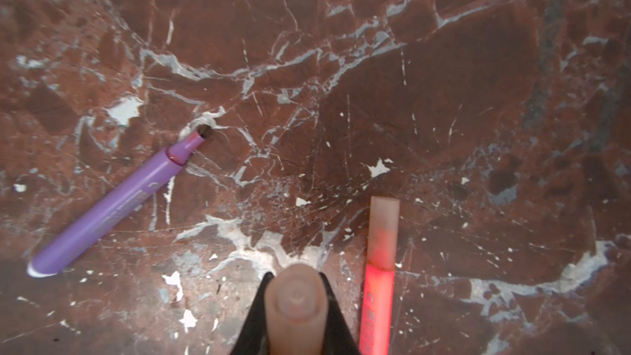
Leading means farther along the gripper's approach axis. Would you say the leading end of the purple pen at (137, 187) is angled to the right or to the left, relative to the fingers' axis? right
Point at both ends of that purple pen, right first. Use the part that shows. (209, 126) and (31, 276)
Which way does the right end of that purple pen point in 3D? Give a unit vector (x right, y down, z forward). (0.78, -0.63, 0.04)
